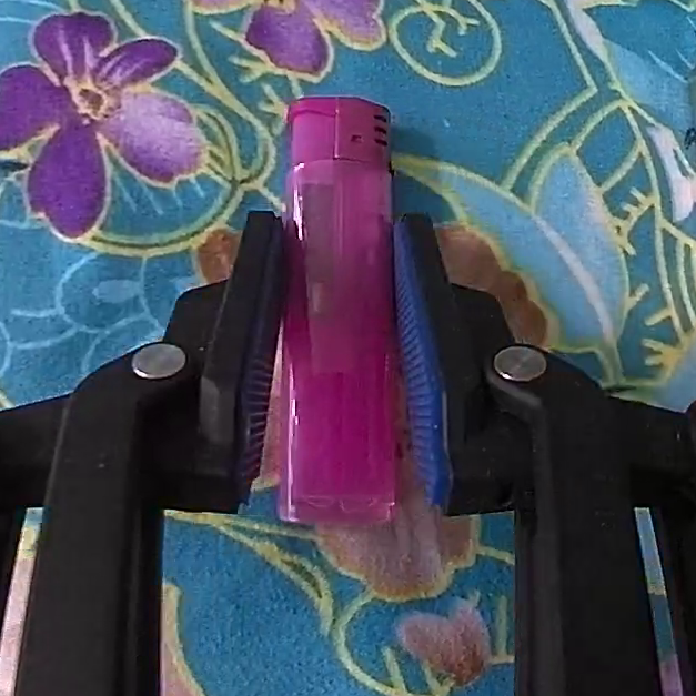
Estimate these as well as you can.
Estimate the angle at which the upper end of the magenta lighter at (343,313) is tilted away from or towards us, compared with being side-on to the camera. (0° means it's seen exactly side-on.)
4° away
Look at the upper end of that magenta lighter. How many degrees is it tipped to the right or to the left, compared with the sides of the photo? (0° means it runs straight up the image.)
0°
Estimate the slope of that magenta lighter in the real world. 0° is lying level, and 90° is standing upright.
5°
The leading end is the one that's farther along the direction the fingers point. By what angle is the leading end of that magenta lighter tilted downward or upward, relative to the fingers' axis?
50° up
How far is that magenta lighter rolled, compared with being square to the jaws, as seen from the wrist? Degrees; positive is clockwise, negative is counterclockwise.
1
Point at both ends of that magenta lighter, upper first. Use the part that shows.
(343,97) and (341,526)
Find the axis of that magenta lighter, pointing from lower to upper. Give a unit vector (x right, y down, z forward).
x=0.00, y=-1.00, z=0.01
